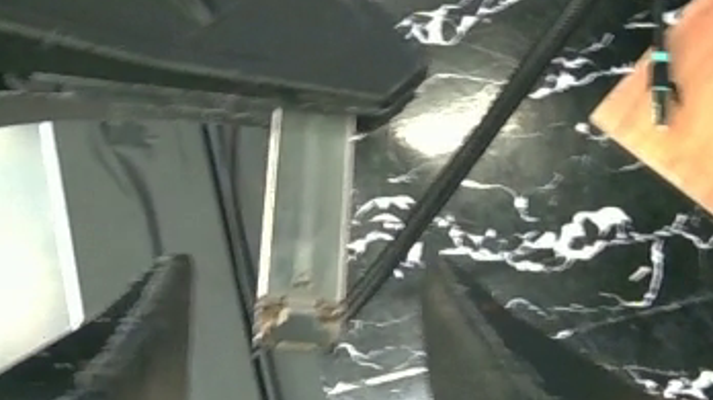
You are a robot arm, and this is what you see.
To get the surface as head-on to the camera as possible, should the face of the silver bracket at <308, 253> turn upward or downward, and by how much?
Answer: turn it 12° downward
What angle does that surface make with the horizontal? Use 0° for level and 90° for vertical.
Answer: 26°
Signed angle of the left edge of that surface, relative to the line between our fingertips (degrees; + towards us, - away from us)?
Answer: 6
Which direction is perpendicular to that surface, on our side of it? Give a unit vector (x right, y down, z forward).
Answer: x=0.15, y=-0.27, z=-0.95
